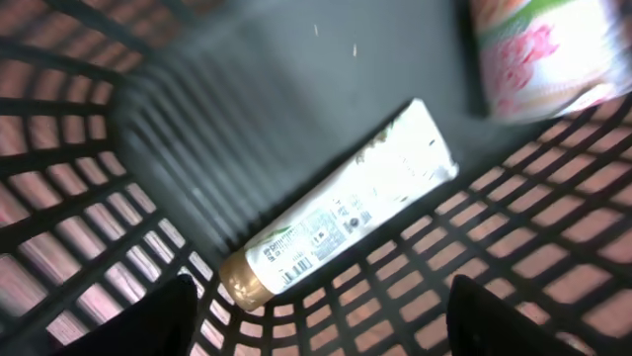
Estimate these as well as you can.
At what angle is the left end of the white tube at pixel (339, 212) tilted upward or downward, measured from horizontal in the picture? 38 degrees downward
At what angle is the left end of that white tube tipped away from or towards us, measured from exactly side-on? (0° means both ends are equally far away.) 3 degrees towards us
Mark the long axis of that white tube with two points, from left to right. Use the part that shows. (231, 295) and (446, 128)
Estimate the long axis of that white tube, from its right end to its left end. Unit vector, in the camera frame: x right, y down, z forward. (-0.79, 0.61, -0.06)
